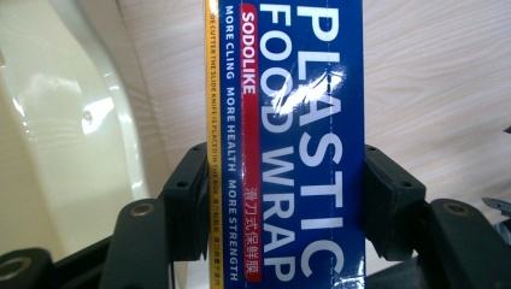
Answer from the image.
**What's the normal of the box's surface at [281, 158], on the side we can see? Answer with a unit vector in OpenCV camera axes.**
x=0.07, y=-0.02, z=-1.00

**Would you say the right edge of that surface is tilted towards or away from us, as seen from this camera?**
away

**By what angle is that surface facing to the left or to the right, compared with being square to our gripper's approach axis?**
right by 4 deg

